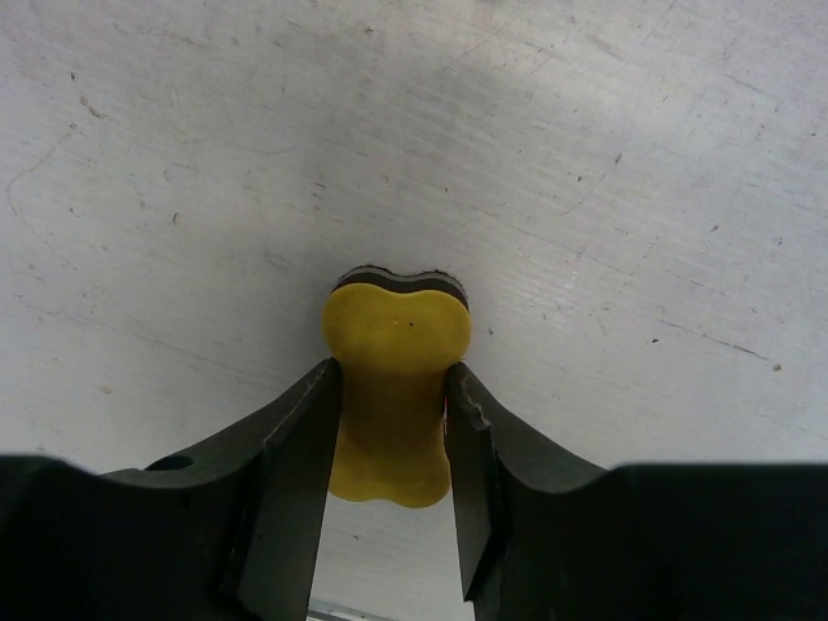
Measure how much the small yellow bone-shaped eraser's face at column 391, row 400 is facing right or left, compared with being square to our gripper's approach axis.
3 deg left
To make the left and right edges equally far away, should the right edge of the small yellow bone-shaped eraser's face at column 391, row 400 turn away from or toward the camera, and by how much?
turn it 6 deg away from the camera
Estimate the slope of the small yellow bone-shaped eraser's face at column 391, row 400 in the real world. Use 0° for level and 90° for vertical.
4 deg
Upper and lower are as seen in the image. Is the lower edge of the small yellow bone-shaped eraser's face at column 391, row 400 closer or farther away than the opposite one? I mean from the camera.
farther away
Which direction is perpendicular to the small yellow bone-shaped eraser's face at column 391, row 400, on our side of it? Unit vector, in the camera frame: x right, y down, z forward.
(-0.06, 0.32, -0.95)
